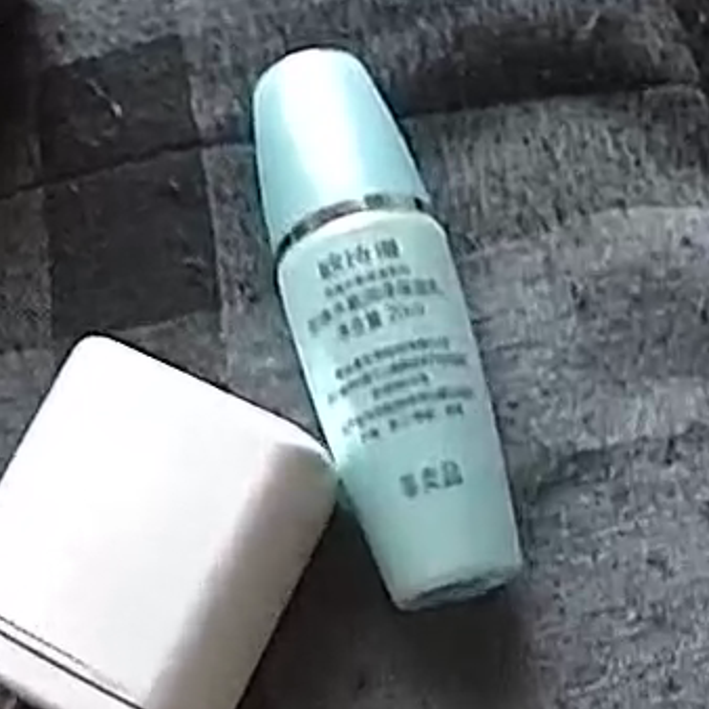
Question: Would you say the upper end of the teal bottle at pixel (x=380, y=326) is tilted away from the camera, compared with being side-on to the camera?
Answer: yep

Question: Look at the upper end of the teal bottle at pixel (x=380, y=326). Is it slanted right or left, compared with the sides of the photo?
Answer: left

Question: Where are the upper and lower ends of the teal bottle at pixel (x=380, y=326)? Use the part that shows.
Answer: (x=296, y=51) and (x=466, y=601)

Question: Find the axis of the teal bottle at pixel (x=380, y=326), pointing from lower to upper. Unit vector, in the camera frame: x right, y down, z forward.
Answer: [-0.27, -0.90, 0.35]

